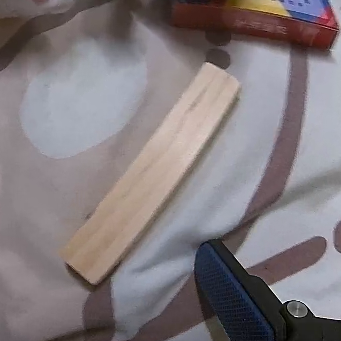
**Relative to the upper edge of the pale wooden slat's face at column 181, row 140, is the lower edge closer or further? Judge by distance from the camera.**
Closer.

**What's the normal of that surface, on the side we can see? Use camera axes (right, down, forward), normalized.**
[0.19, -0.15, -0.97]

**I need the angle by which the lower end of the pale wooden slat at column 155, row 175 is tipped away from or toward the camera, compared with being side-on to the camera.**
Toward the camera by 12°.

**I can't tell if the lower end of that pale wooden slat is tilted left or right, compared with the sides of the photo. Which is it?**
Left.

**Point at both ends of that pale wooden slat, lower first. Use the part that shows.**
column 76, row 273 and column 227, row 71

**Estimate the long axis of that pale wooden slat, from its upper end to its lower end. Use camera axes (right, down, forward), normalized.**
[-0.58, 0.78, -0.21]

